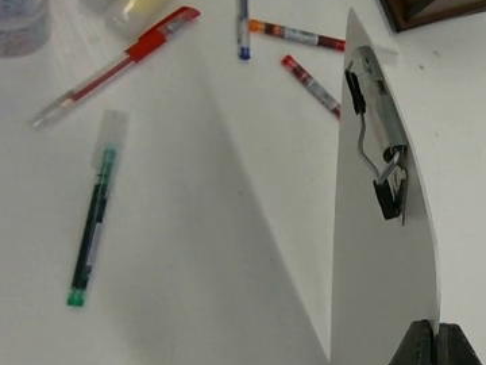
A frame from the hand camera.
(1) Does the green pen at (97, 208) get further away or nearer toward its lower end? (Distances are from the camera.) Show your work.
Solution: Ends: lower (75, 307); upper (119, 111)
Axis, upper to lower (right, down, forward): (-0.17, 0.95, -0.27)
Result: nearer
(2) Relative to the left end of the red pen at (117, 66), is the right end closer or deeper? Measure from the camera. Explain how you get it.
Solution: Ends: right (196, 9); left (33, 126)
Axis, left to right (right, down, forward): (0.69, -0.68, 0.25)
Result: deeper
